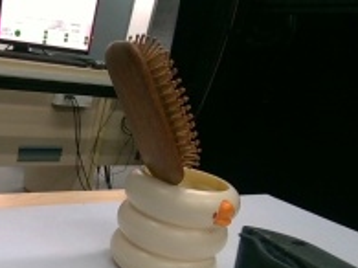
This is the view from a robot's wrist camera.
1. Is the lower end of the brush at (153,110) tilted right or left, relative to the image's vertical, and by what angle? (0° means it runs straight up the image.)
right by 21°
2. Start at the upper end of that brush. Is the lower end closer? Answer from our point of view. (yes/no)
no
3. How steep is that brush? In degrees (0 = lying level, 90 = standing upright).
55°
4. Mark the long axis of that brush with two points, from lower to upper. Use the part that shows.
(181,182) and (124,36)
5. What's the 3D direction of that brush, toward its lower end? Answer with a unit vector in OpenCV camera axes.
(0.34, 0.90, 0.28)
